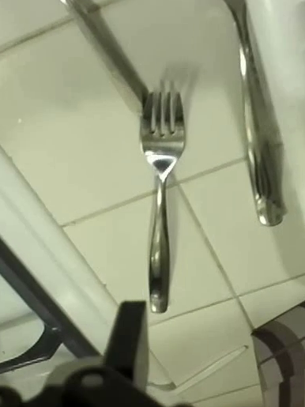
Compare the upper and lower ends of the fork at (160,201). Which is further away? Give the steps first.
Ends: lower (158,313); upper (163,86)
Axis, upper to lower (right, down, forward): (-0.01, 0.80, 0.59)
Result: the lower end

